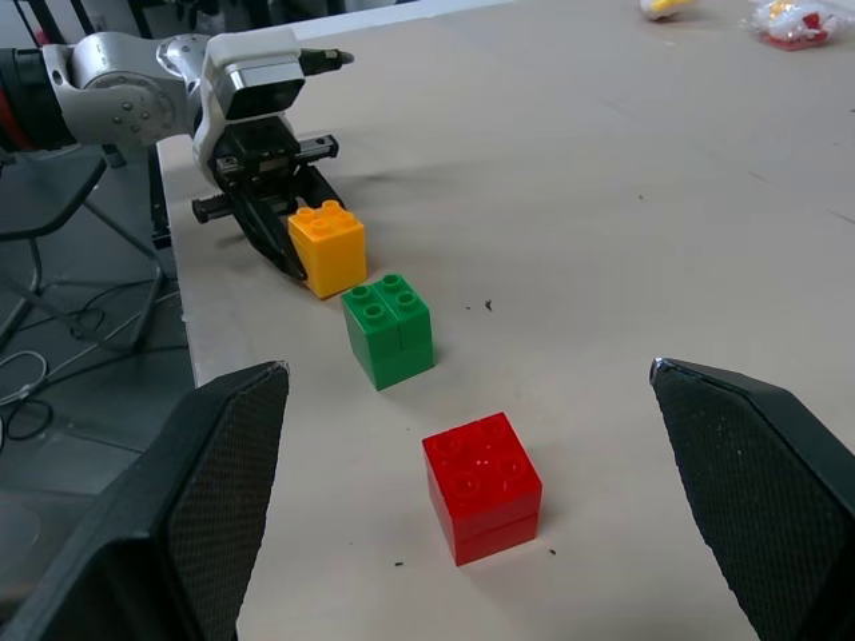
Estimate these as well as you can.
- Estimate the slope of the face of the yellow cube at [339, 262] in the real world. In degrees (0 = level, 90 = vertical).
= 88°.
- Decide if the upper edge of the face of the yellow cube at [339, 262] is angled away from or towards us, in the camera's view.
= Towards.
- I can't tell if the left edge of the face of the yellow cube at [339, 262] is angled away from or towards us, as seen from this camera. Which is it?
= Towards.
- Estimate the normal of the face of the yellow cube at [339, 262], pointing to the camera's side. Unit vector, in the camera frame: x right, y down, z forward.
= (0.51, 0.58, -0.64)
